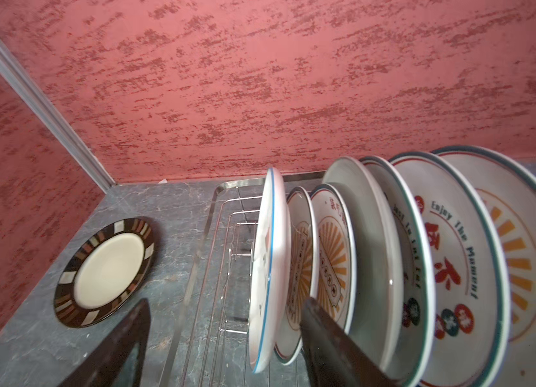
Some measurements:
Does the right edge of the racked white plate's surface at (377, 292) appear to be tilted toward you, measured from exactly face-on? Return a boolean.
True

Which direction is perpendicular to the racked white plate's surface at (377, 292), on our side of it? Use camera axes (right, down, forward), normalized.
[-0.97, -0.07, -0.25]

